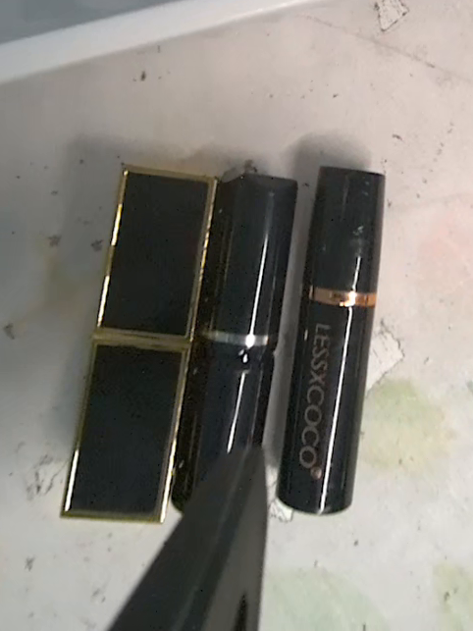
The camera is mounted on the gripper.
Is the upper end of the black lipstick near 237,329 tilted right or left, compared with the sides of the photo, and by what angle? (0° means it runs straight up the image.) Right by 10°
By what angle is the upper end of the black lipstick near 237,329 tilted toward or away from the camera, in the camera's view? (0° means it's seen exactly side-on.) Toward by 10°
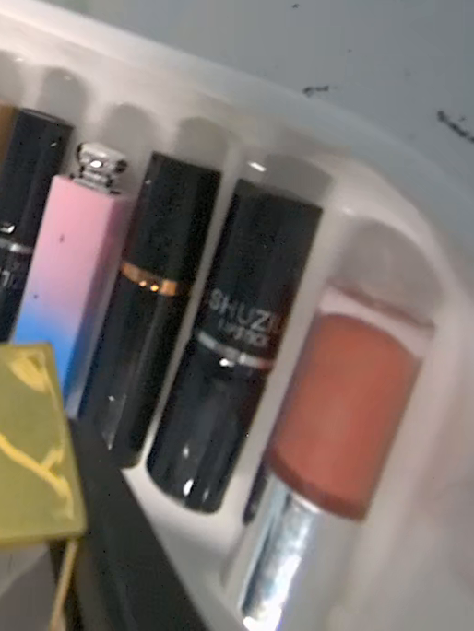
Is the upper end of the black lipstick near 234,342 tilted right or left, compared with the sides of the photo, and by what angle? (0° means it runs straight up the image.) Right by 18°
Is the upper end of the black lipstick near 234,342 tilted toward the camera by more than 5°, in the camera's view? Yes
